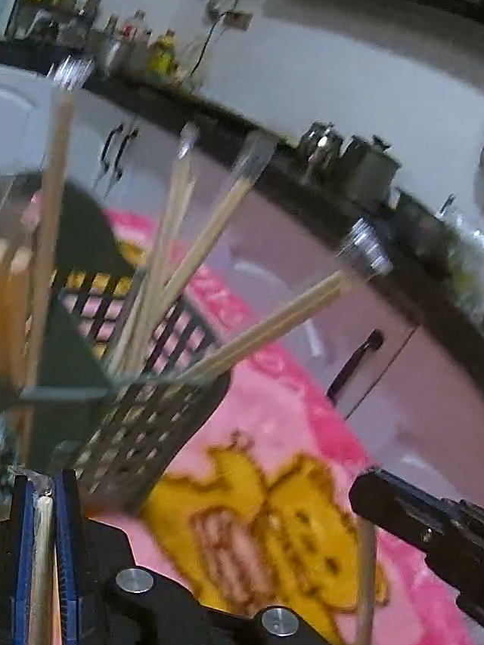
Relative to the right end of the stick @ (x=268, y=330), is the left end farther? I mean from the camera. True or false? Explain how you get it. Ends: left (x=182, y=384); right (x=351, y=274)
Axis, right to left (right, down, forward): [-0.74, 0.50, 0.45]
Result: true
